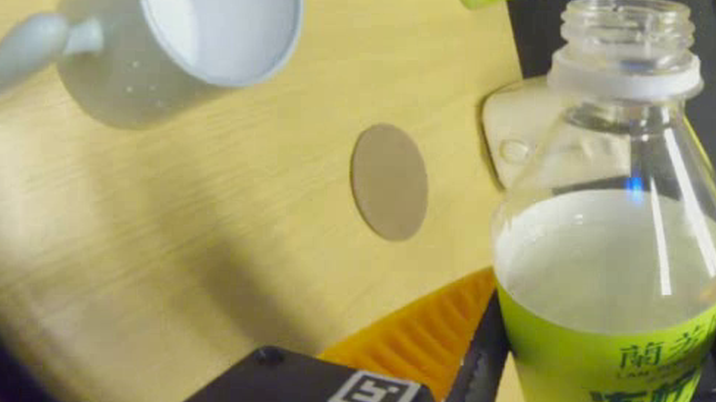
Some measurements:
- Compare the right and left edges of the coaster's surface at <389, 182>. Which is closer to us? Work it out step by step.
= Normal (right, down, forward): (0.76, -0.09, -0.65)
Result: Left.
